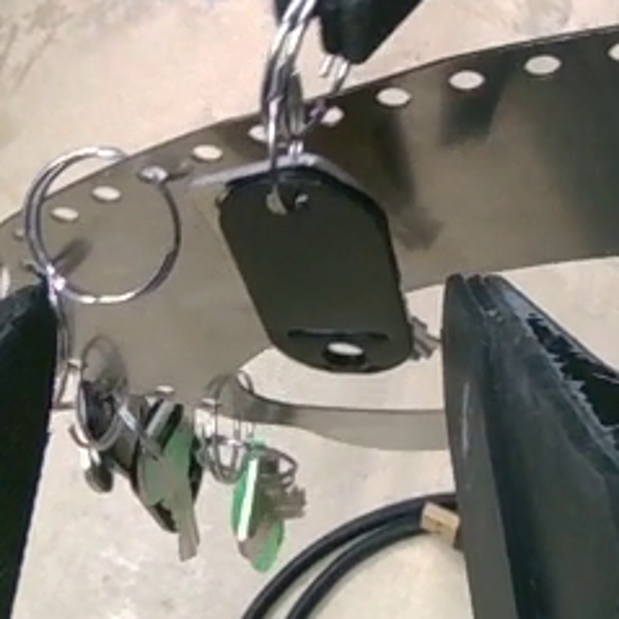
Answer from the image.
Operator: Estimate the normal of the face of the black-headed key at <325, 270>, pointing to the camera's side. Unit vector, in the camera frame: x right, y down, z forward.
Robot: x=-0.18, y=0.69, z=-0.70
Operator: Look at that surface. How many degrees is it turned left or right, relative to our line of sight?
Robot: 13 degrees left
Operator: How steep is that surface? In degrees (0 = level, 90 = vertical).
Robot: 71 degrees
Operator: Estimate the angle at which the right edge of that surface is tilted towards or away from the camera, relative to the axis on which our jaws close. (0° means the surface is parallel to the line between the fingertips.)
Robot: 10 degrees towards the camera
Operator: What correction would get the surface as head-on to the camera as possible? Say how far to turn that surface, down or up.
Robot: turn it 43 degrees up
